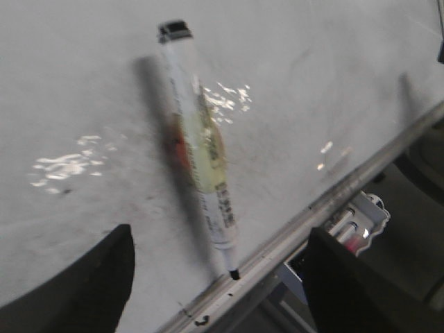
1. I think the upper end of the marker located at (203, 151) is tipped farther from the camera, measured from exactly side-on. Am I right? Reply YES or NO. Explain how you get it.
Ends: upper (170, 21); lower (235, 280)
Axis, lower to upper (right, down, forward): (-0.22, -0.92, -0.32)
Result: NO
